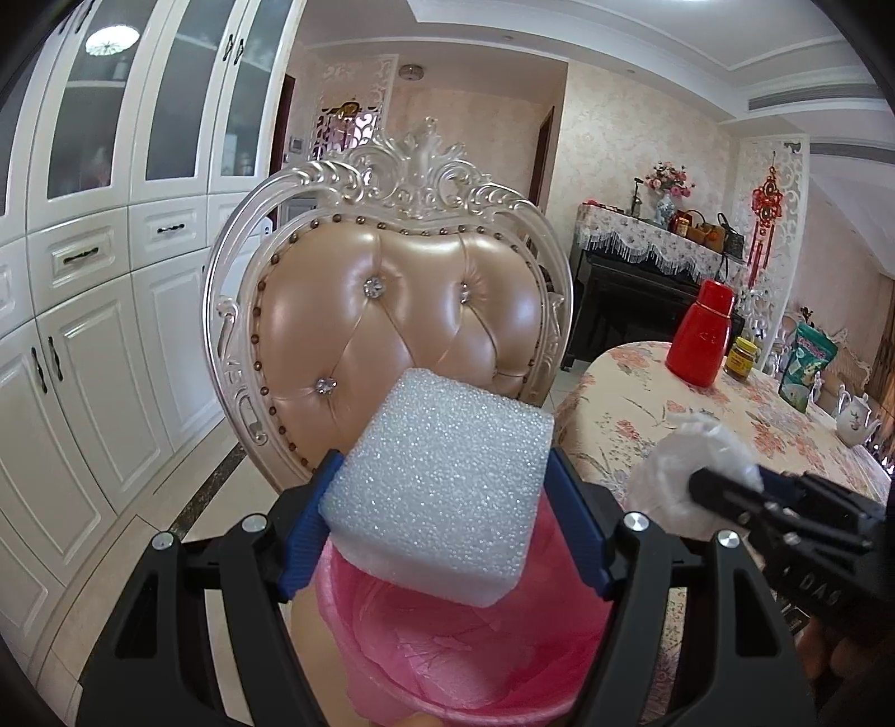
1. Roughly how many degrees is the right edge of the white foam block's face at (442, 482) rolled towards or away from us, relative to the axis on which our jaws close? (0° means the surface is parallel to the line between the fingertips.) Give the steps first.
Normal (right, down, forward): (0.14, -0.74, -0.66)
Line between the fingertips: (1.00, 0.01, 0.02)
Result: 7 degrees away from us
